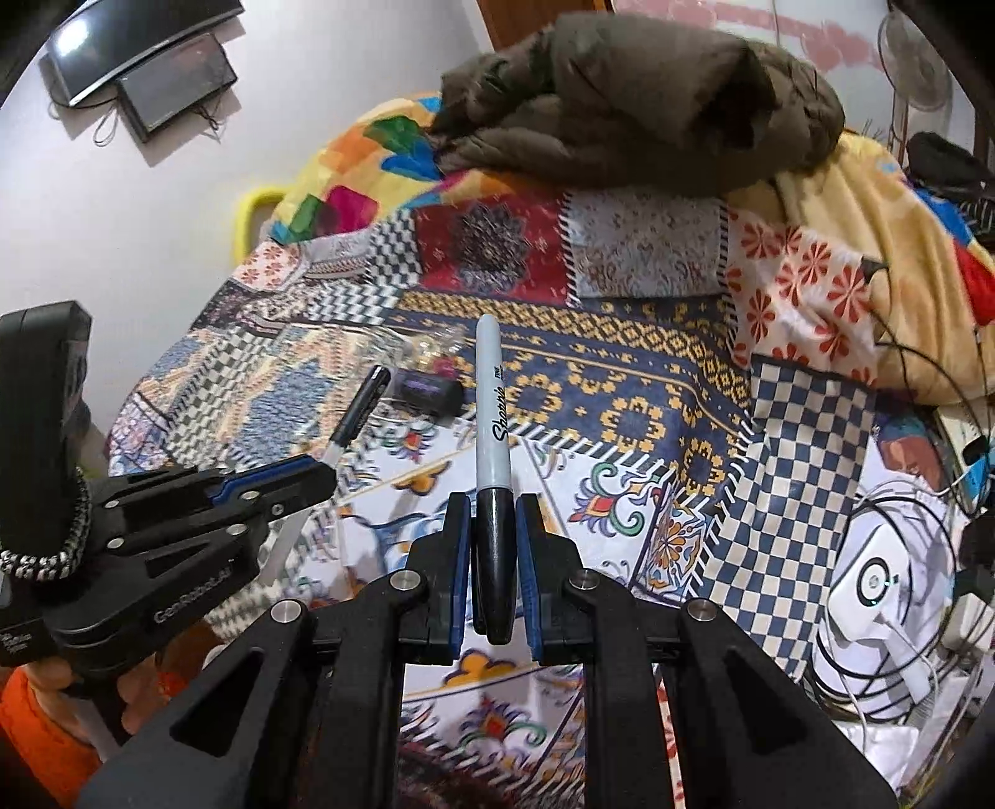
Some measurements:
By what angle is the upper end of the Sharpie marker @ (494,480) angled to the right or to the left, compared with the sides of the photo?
2 degrees left.
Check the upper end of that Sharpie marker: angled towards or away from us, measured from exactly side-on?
Away.
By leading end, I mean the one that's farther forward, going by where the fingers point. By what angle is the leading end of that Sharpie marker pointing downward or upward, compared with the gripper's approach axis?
39 degrees up.
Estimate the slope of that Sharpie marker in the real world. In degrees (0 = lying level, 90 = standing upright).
2 degrees.
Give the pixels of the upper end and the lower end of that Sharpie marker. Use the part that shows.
(487,314) and (499,645)
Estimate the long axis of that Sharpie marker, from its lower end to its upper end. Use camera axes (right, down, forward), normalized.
[-0.04, -0.79, 0.61]
